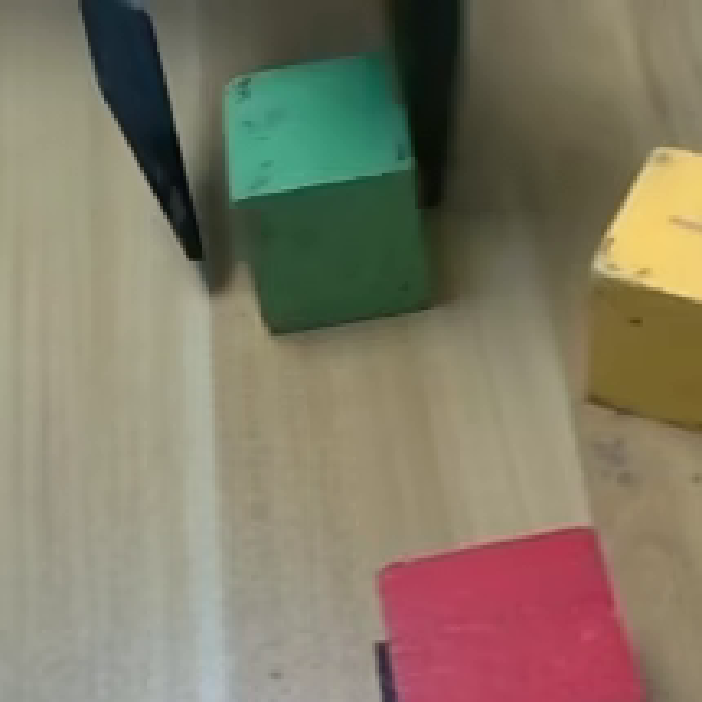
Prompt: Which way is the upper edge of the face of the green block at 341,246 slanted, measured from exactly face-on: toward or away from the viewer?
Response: Toward

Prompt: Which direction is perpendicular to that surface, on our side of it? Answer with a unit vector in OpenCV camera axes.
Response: x=0.12, y=0.69, z=-0.71

